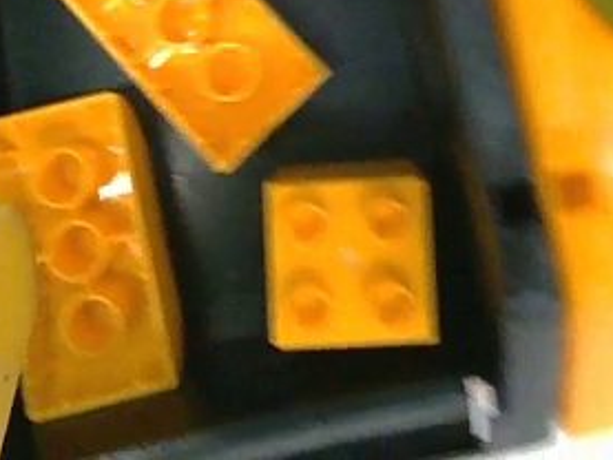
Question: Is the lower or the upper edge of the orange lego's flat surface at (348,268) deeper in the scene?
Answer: lower

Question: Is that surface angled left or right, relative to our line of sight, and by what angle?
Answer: 2 degrees left

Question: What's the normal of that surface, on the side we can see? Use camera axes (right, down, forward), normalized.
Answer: [-0.08, 0.16, -0.98]

